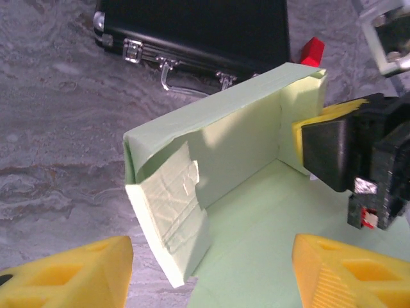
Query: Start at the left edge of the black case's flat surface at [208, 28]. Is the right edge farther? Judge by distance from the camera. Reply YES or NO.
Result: YES
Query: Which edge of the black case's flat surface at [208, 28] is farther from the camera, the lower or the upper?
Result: Upper.
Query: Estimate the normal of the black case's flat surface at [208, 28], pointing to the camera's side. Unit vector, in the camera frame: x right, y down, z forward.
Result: [0.33, -0.25, -0.91]
